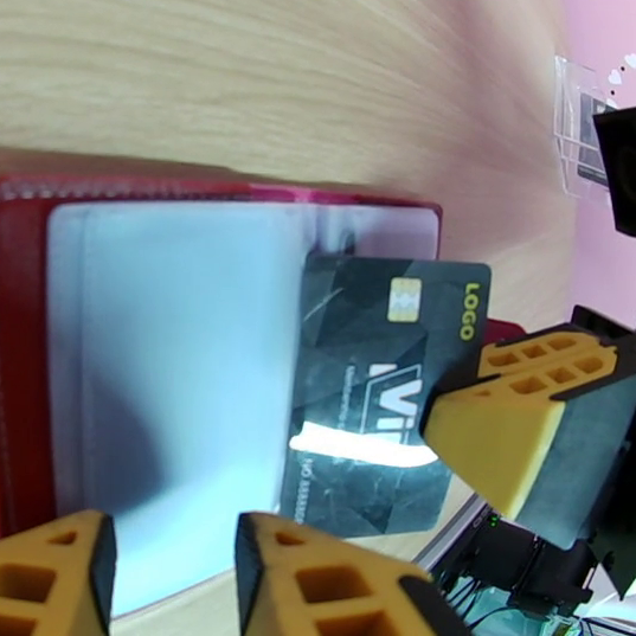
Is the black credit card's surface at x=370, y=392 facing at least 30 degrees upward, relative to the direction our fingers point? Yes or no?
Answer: No
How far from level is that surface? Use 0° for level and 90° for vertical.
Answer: 41 degrees
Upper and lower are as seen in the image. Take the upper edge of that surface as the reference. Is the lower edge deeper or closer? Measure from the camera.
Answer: Deeper
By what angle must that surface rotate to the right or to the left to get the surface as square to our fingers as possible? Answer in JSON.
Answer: {"turn": "right", "degrees": 7}
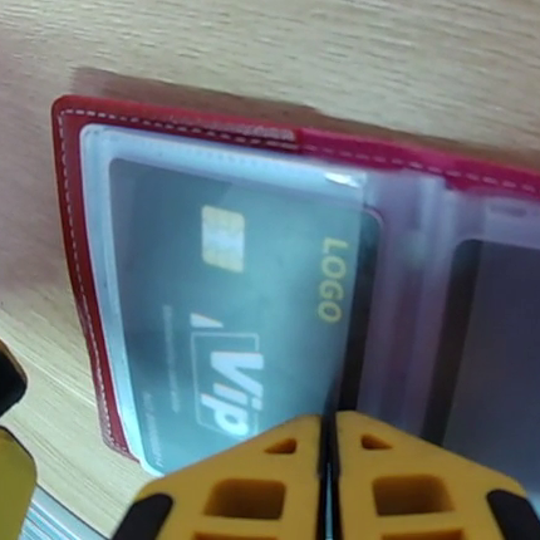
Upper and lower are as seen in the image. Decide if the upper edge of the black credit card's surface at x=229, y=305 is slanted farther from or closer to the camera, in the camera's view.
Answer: Closer
